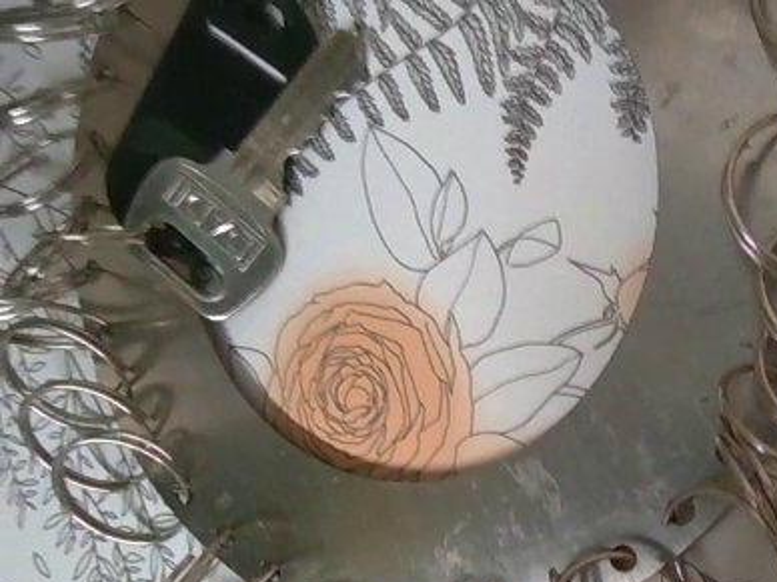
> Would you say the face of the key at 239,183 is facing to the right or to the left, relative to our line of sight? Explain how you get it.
Normal (right, down, forward): (-0.42, -0.04, -0.91)
Result: To the left.
